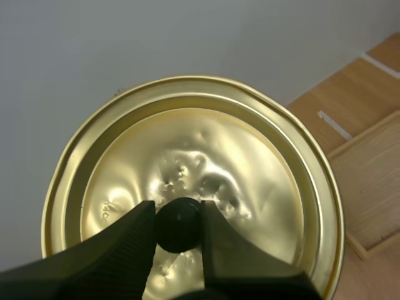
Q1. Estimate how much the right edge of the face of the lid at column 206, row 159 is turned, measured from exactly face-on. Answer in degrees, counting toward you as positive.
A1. 6

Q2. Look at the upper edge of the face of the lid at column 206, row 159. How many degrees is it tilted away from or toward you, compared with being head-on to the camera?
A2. 5 degrees away from me

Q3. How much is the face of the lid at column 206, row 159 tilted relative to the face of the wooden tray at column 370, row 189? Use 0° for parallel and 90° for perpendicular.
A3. 24 degrees

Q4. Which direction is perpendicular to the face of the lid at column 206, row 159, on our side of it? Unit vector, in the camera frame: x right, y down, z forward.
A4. (-0.12, -0.12, -0.99)

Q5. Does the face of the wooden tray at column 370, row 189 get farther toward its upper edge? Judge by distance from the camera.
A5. yes

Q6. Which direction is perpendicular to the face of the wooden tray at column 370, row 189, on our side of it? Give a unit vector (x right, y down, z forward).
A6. (-0.33, -0.45, -0.83)

